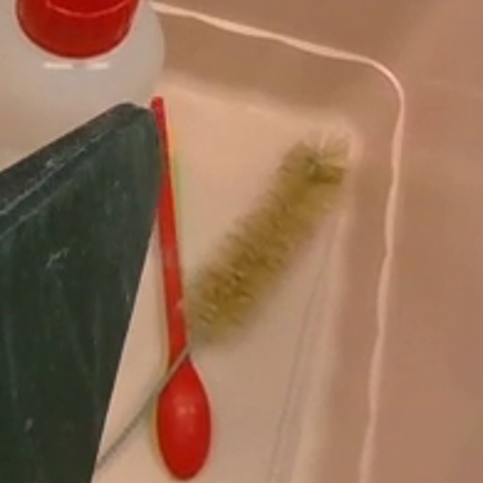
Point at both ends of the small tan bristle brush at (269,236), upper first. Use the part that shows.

(339,137) and (196,340)

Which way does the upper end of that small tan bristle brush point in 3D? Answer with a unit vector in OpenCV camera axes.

x=0.54, y=-0.77, z=0.35

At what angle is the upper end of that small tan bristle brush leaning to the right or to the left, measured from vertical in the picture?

35 degrees right

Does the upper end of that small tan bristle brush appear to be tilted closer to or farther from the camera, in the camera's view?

Farther

